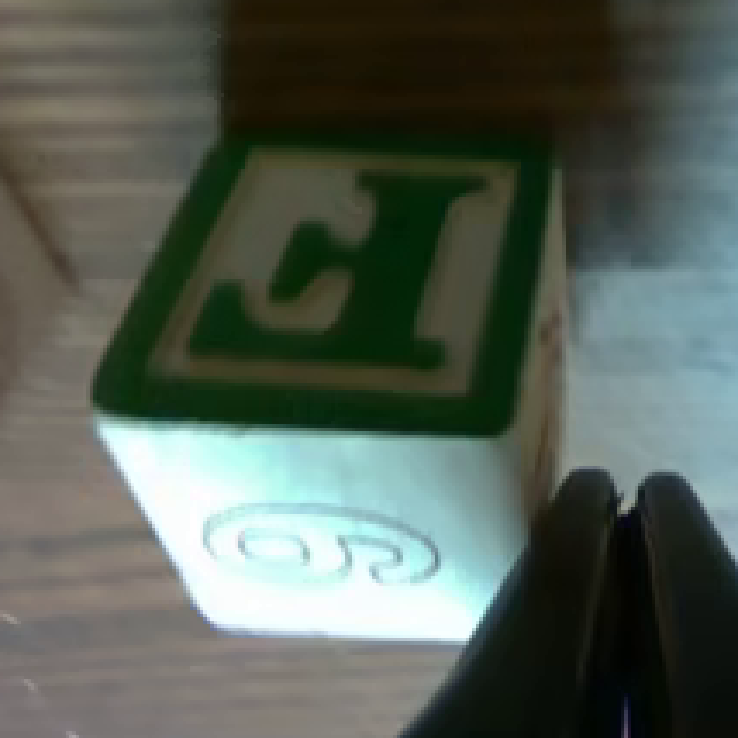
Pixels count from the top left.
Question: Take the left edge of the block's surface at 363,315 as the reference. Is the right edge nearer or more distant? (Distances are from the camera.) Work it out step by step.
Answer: Normal (right, down, forward): [-0.17, -0.52, -0.84]
Result: nearer

